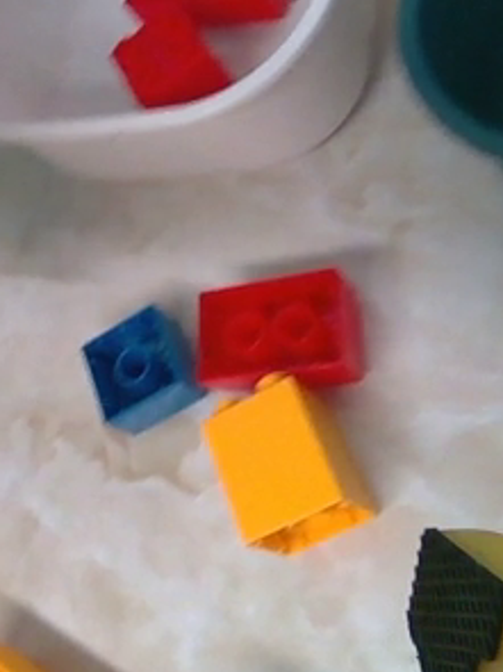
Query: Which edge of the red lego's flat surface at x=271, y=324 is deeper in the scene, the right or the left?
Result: the left edge
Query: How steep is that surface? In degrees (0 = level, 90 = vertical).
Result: 8 deg
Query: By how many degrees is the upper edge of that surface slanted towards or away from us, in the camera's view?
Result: away from us by 11 deg
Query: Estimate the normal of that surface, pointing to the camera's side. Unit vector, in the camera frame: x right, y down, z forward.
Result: x=-0.37, y=-0.17, z=-0.91
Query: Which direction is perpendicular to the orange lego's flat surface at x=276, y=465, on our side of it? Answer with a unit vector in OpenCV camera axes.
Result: x=-0.42, y=-0.28, z=-0.86
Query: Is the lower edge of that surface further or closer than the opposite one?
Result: closer
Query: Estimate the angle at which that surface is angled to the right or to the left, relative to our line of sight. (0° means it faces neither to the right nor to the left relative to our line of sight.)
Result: to the left by 24 deg
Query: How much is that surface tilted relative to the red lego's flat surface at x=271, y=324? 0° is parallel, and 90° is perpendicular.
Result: 8 deg
